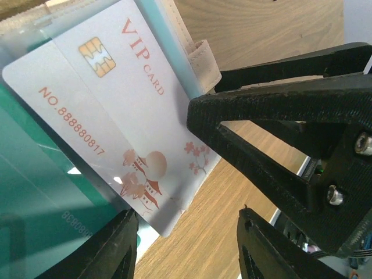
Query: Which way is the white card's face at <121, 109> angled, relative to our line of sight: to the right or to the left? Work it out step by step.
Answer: Normal (right, down, forward): x=0.69, y=0.06, z=-0.72
Result: right
